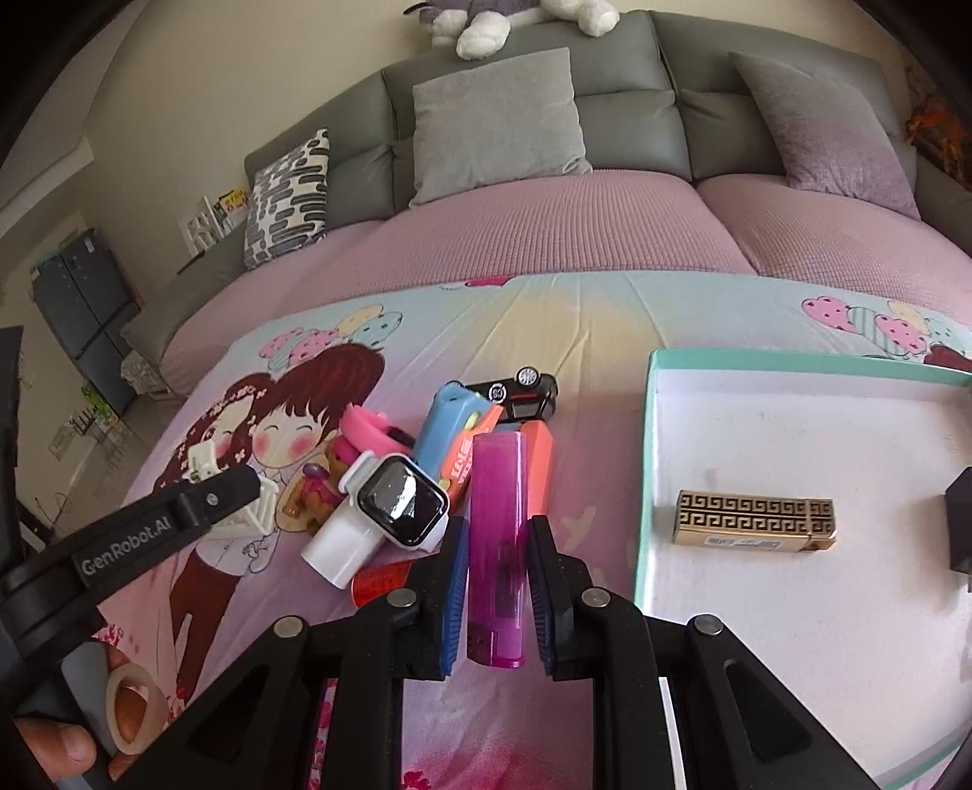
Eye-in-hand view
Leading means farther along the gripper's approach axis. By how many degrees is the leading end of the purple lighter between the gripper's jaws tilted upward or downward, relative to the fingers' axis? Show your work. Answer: Ends: upper (500, 431); lower (492, 667)
Axis, lower to upper (right, down, forward): (0.04, -0.91, 0.40)
Fingers: (0.02, -0.17, 0.99)
Result: upward by 57 degrees
